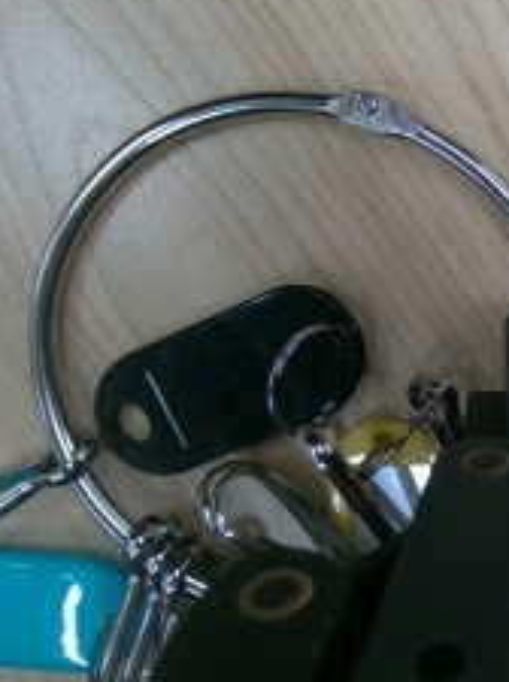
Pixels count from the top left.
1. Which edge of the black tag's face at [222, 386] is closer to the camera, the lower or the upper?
upper
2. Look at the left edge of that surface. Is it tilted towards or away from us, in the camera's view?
away
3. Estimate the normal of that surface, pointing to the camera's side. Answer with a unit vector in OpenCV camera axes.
x=-0.42, y=0.11, z=-0.90
